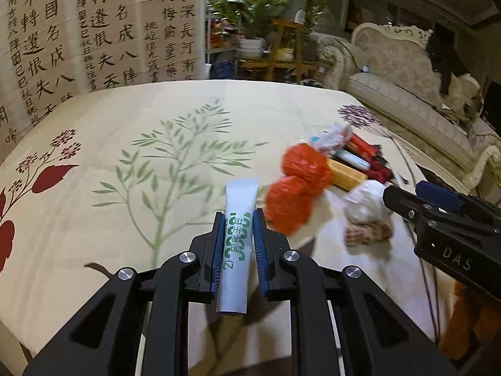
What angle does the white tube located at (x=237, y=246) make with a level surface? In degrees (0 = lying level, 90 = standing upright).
1 degree
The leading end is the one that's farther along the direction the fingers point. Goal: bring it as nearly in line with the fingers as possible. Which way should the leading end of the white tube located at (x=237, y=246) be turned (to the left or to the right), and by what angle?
turn it 5 degrees left
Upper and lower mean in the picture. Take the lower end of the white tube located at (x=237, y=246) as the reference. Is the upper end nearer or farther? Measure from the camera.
farther
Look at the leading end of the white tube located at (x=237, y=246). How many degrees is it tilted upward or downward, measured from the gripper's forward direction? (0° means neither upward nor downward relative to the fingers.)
28 degrees up
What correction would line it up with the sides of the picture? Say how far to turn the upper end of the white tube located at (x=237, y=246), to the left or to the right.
turn it 5 degrees left
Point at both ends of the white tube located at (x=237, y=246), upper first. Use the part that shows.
(x=242, y=177) and (x=231, y=313)
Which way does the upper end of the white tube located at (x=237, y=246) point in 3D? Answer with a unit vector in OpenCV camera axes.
[0.03, -0.75, 0.66]
